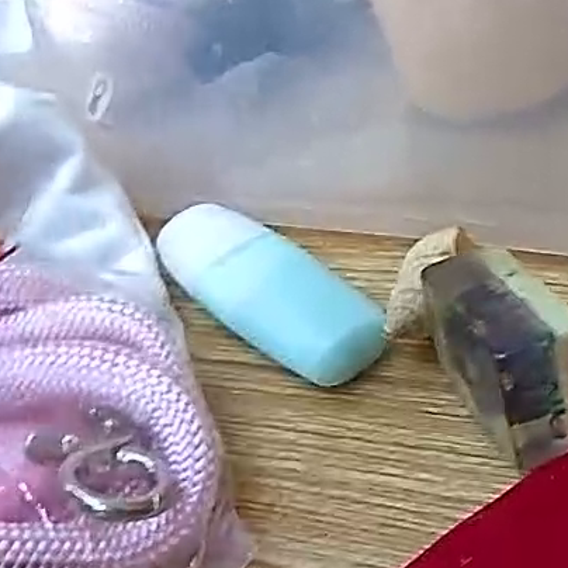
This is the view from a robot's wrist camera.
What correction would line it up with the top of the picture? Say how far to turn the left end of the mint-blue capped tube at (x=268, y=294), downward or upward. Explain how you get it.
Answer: Ends: left (x=164, y=220); right (x=374, y=366)
Result: turn it down by 35 deg
